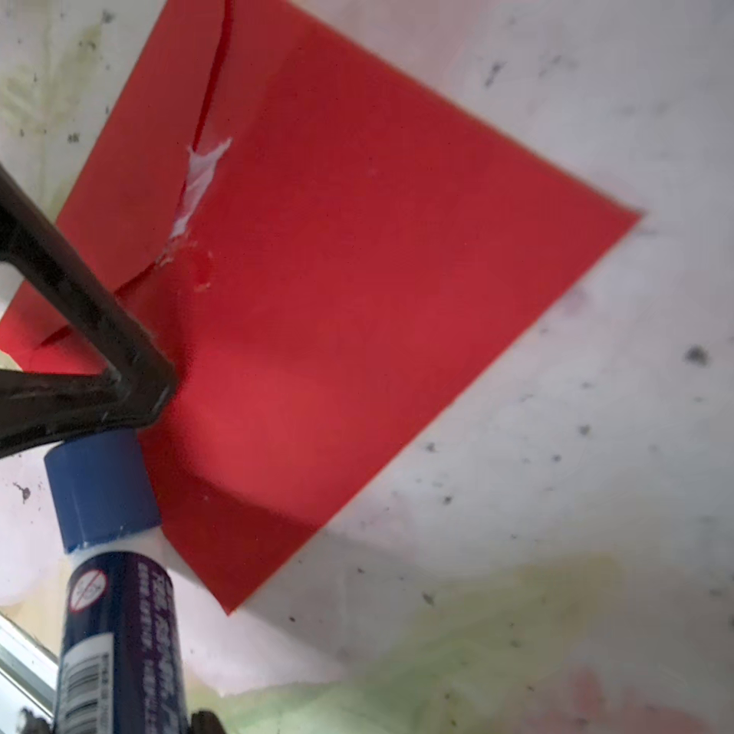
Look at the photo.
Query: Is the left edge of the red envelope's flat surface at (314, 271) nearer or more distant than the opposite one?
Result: more distant
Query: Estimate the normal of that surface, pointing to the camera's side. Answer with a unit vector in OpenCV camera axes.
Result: (-0.11, -0.02, -0.99)
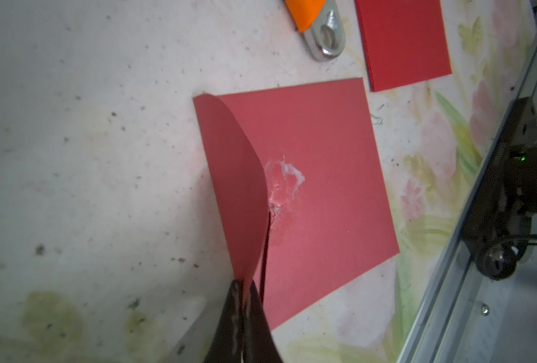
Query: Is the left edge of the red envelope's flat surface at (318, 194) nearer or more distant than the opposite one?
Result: nearer
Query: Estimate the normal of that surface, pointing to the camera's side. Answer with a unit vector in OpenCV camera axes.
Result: (0.53, 0.02, -0.85)
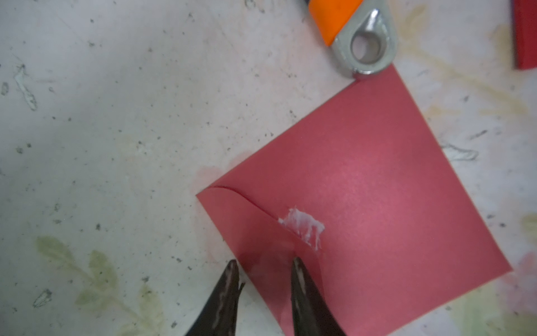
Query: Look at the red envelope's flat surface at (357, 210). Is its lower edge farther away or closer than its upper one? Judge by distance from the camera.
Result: farther away
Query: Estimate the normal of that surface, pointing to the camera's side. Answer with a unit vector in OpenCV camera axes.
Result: (-0.06, 0.12, -0.99)
